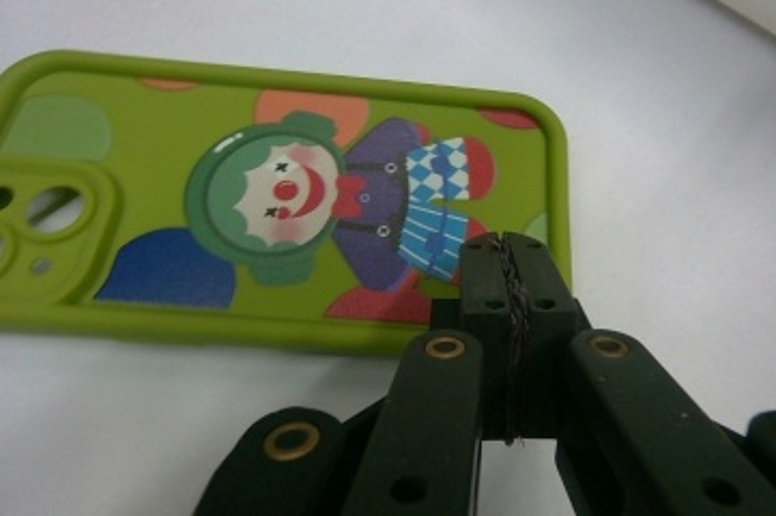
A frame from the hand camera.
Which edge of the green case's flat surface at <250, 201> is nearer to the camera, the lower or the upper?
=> lower
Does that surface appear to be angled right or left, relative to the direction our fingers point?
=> right
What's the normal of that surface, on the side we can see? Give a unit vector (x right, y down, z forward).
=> [-0.02, -0.36, -0.93]
